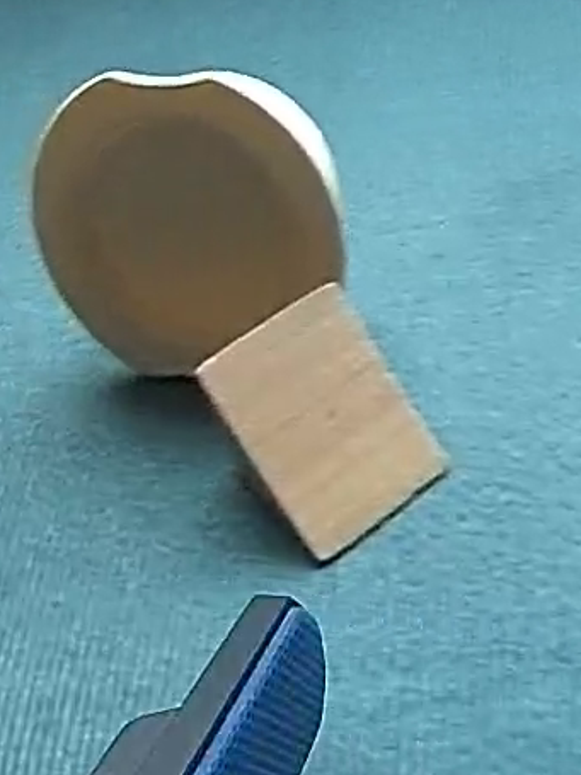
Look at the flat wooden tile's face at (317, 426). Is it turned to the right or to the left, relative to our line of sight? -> Right
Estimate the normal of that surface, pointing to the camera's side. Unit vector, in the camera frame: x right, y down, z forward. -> x=0.24, y=-0.08, z=-0.97
